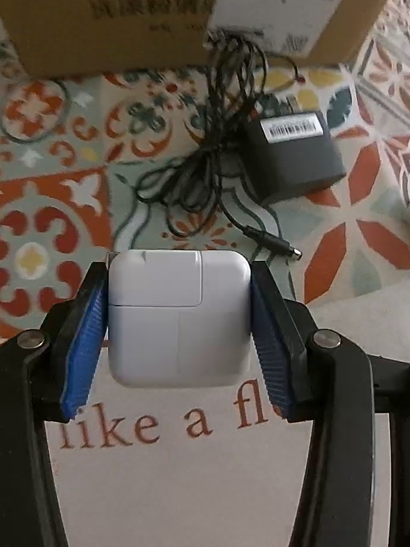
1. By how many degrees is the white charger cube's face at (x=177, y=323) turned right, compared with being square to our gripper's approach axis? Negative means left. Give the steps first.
Normal (right, down, forward): (0.17, -0.01, -0.99)
Fingers: (-0.08, -0.50, 0.86)
Result: 5
